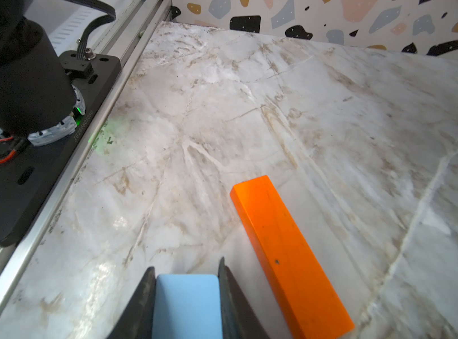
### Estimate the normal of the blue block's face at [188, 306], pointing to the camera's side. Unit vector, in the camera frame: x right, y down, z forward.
x=0.20, y=-0.61, z=-0.77

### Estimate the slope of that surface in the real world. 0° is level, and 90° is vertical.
4°.

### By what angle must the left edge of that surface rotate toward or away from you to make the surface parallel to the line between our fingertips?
Turn it away from me by 2°.

